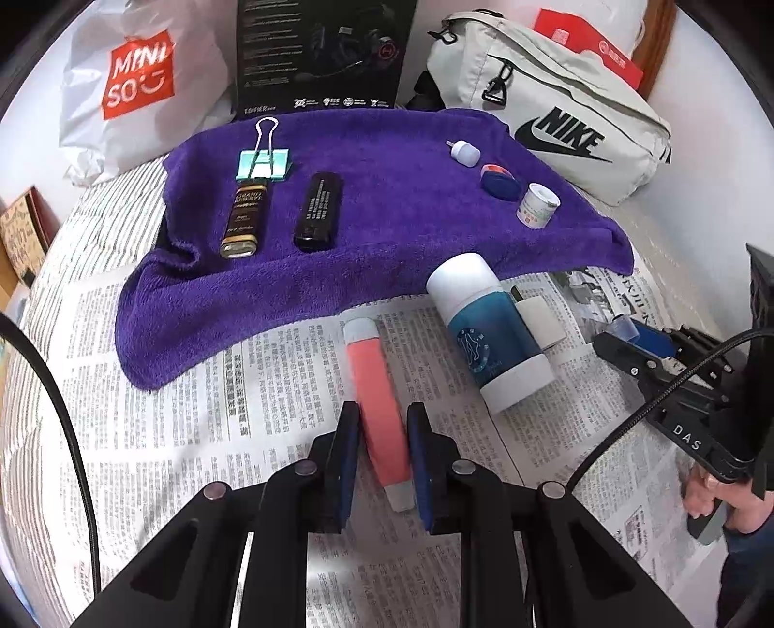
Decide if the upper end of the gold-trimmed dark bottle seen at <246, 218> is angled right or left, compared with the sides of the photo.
Right
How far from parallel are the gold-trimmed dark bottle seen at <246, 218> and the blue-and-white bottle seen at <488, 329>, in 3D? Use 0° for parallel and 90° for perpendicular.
12 deg
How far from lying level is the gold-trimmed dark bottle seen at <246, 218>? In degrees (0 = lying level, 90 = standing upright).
5 deg
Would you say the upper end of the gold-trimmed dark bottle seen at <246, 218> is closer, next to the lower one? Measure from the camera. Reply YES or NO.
NO
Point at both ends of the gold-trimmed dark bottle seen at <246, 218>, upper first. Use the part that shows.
<258, 176> and <236, 261>
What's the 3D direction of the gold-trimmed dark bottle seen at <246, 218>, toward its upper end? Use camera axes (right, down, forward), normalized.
x=-0.14, y=-0.85, z=0.51
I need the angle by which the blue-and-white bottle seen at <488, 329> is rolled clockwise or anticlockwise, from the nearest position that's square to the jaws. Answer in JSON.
{"direction": "anticlockwise", "degrees": 26}
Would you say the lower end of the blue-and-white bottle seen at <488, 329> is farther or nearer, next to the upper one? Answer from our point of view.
Nearer
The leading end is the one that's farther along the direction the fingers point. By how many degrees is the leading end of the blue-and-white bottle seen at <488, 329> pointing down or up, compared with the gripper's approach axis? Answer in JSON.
{"direction": "up", "degrees": 48}
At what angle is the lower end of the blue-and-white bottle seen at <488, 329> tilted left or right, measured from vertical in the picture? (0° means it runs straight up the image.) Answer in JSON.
{"direction": "right", "degrees": 29}
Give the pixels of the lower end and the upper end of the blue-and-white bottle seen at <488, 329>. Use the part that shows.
<525, 400> and <447, 260>
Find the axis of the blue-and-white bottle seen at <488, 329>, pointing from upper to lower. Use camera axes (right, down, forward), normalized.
x=0.35, y=0.81, z=-0.47
